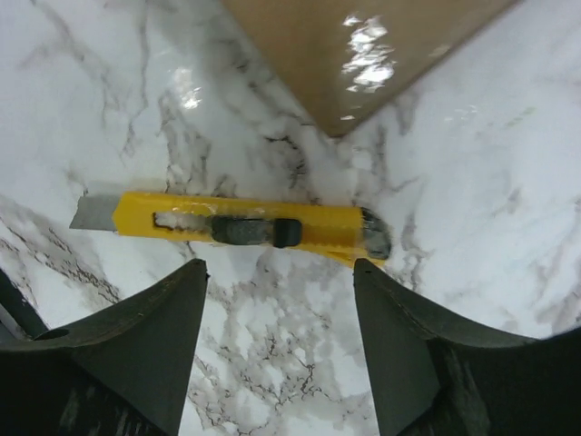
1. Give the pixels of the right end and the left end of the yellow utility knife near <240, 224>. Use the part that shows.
<391, 239> and <72, 207>
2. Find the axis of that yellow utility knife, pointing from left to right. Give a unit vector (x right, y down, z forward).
[0.99, 0.10, 0.07]
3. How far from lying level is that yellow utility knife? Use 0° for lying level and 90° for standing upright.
1 degree
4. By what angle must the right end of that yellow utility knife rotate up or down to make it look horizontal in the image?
turn it 6 degrees up
